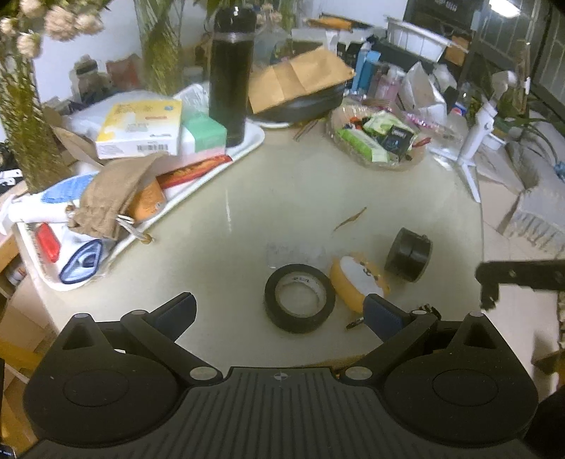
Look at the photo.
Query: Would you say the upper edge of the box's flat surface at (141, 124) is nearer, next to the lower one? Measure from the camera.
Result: no
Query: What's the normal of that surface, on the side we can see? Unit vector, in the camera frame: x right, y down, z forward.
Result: x=0.27, y=-0.55, z=-0.79
